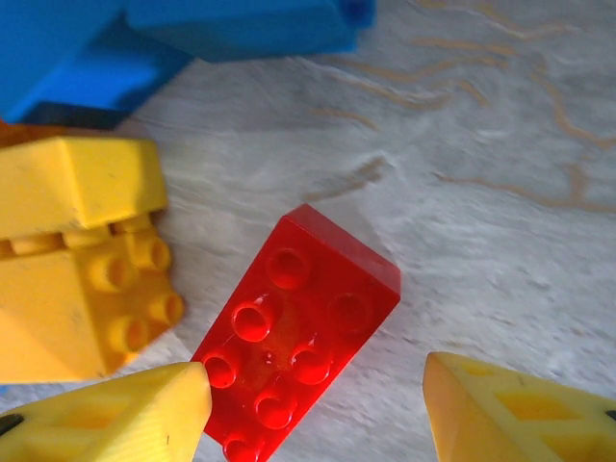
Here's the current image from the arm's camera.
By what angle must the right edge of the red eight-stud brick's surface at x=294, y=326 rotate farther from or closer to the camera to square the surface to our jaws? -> turn it 12° farther from the camera
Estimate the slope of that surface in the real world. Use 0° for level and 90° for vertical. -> 2°
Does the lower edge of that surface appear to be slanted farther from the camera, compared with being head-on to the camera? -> yes
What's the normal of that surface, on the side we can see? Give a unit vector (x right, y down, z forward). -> [-0.21, 0.23, -0.95]
